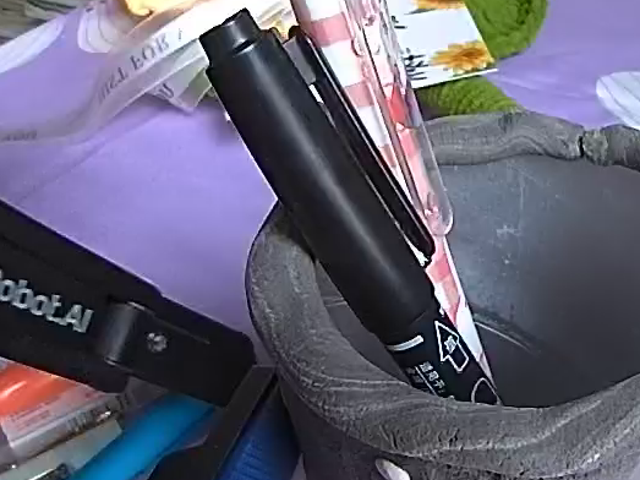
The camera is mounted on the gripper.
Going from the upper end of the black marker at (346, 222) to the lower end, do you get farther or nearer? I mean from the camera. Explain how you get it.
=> Ends: lower (475, 418); upper (225, 20)
Axis, upper to lower (right, down, forward): (0.52, 0.80, 0.30)
Result: Farther
